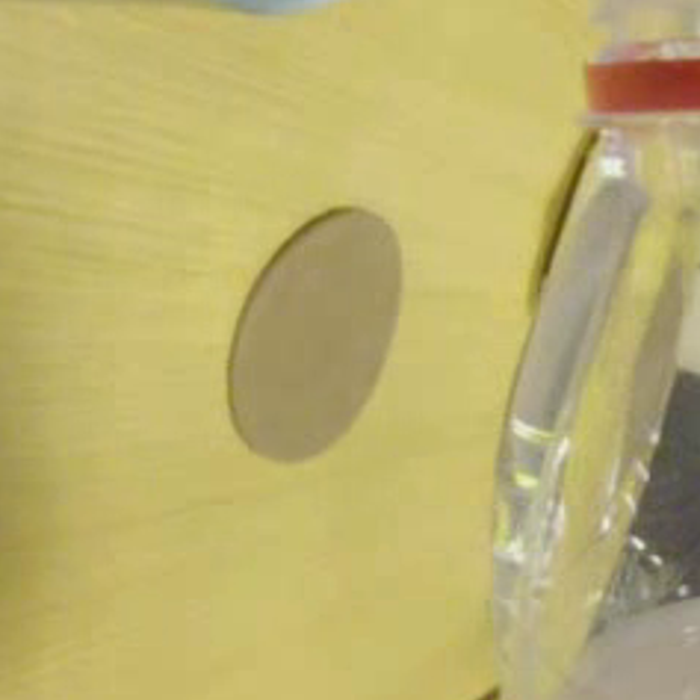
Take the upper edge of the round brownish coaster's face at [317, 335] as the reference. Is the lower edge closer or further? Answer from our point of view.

Further.

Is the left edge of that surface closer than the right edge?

Yes.

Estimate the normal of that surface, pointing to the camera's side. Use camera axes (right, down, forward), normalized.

(0.82, 0.27, -0.51)

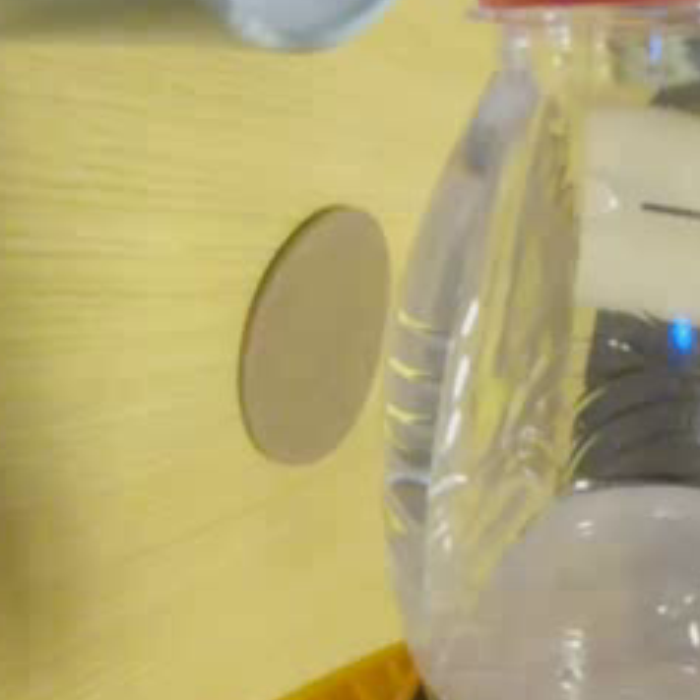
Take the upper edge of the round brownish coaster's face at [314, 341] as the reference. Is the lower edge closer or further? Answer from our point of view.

Further.

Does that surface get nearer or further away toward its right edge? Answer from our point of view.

Further away.

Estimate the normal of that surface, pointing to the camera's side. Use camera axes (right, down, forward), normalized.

(0.84, 0.23, -0.48)

